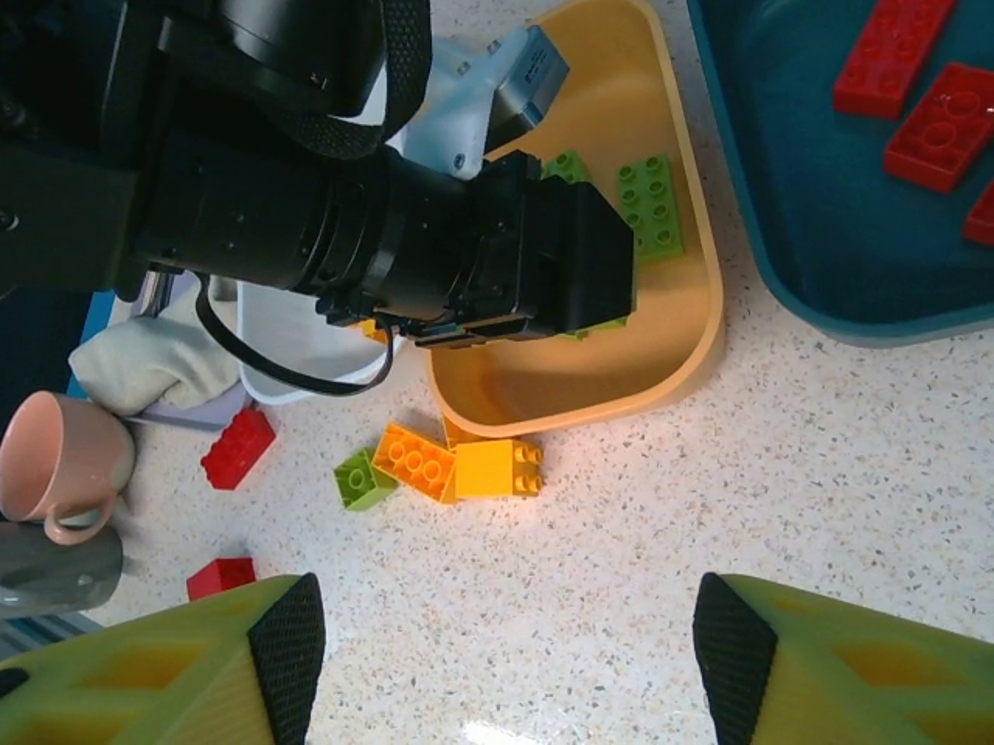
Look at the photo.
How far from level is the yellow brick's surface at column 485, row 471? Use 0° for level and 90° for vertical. 1 degree
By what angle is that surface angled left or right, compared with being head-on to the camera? 31 degrees left
